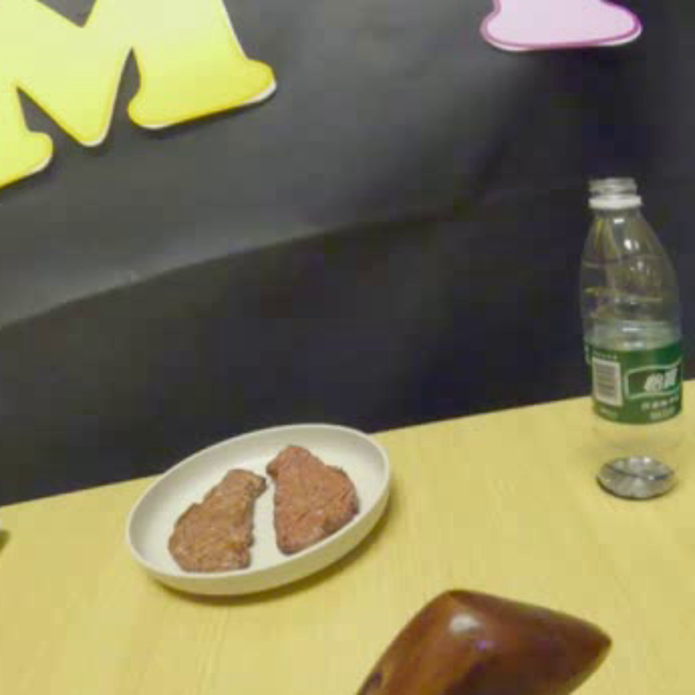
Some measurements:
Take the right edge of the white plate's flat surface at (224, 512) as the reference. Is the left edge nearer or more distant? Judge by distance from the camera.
More distant.
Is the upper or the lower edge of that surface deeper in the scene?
The upper edge.
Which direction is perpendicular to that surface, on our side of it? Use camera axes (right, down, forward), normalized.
(-0.27, -0.90, -0.35)
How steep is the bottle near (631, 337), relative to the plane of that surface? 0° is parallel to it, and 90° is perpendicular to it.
76 deg.
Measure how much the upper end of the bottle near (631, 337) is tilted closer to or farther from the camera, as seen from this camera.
11 deg closer to the camera.
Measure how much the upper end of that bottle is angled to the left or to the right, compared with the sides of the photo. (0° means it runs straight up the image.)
5 deg to the left.
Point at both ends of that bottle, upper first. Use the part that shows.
(608, 177) and (636, 498)
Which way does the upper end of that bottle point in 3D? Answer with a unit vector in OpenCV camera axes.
(-0.18, -0.97, -0.15)
